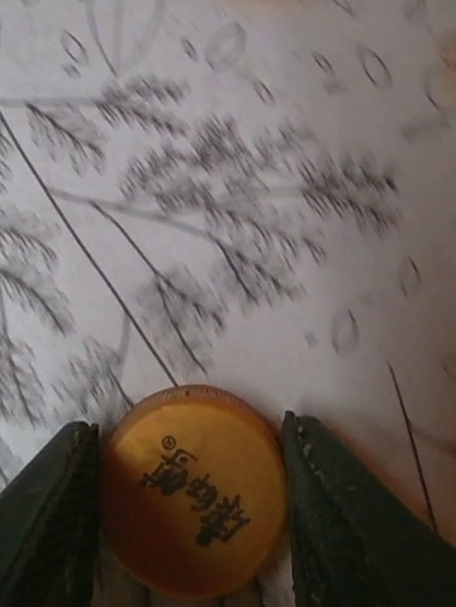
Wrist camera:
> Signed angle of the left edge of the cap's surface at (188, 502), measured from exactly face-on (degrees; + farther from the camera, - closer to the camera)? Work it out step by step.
Normal (right, down, forward): [0.06, 0.02, -1.00]
Result: 0
